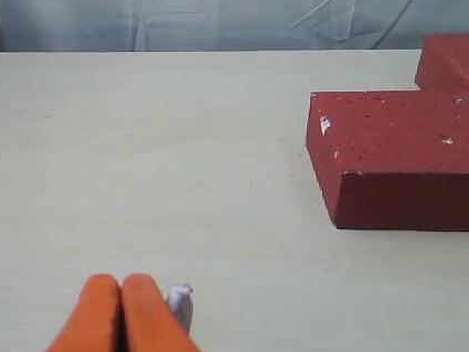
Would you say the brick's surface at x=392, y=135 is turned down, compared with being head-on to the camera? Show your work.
Normal (right, down, forward): (0.06, -0.83, -0.56)
Result: No
